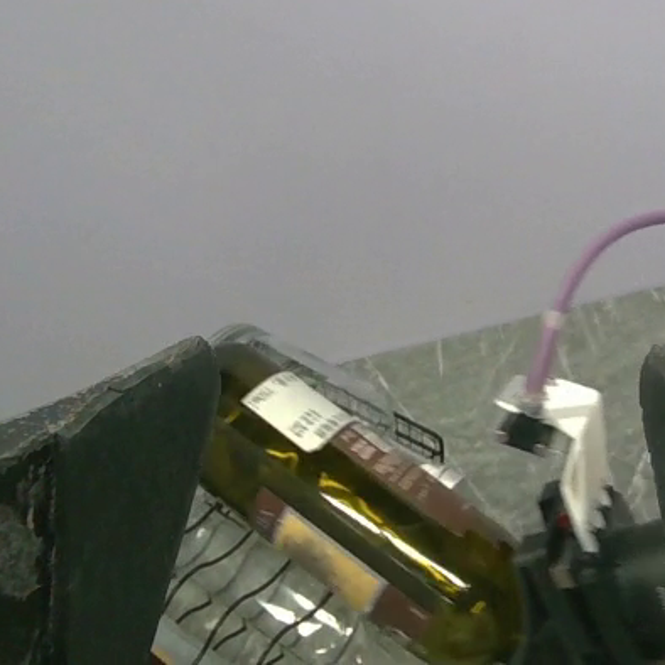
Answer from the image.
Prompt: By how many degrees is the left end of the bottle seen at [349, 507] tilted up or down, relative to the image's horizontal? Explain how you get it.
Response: Ends: left [191, 374]; right [515, 645]
Result: 40° up

